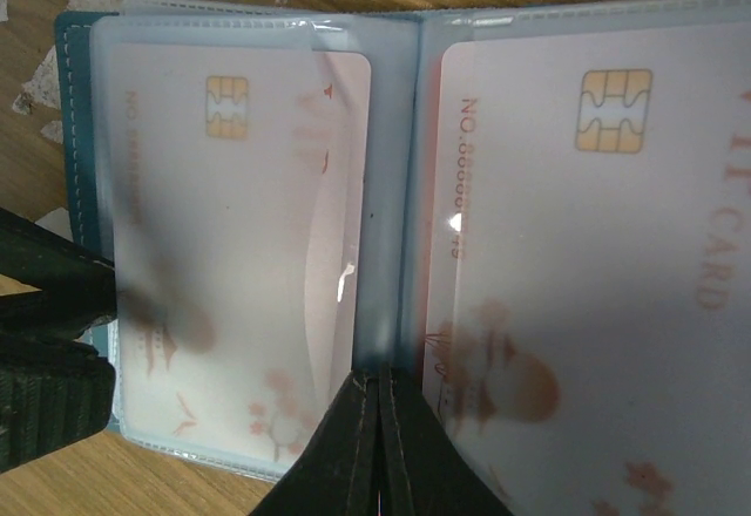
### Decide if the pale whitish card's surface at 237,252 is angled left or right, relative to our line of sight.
Left

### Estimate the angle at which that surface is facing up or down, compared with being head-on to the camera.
Down by 15°

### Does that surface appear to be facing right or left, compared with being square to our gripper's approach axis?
Left

